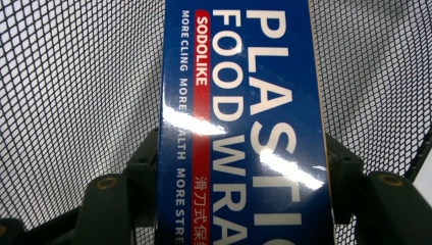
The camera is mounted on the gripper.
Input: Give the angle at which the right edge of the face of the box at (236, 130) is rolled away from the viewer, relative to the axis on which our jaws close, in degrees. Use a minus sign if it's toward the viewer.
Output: 0
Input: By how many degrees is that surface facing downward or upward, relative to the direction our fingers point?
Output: 28° up.
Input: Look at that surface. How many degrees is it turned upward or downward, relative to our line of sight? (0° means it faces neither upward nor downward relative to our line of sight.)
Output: 9° up.
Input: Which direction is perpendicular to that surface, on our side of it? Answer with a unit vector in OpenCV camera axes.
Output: (0.01, -0.18, -0.98)
